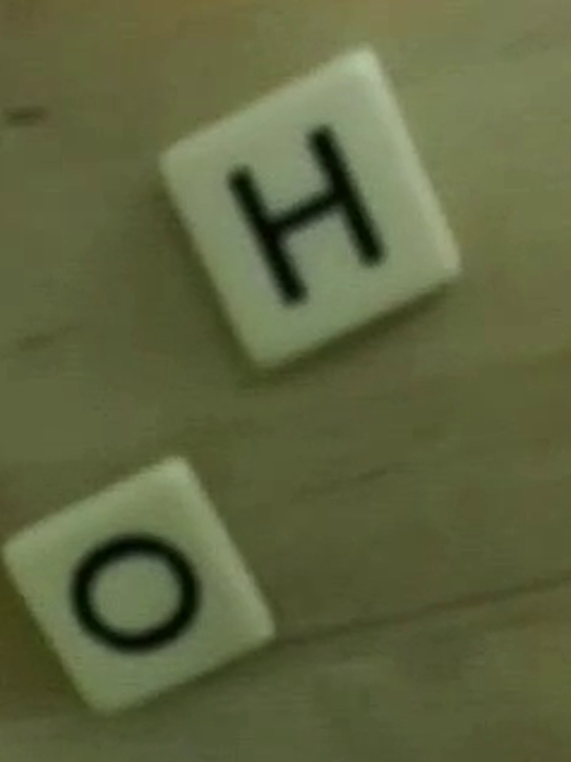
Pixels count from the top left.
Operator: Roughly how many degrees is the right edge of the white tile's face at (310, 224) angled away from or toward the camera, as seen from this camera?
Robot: Toward by 3 deg.
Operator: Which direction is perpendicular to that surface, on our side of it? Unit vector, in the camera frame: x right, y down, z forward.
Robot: (-0.07, 0.19, -0.98)
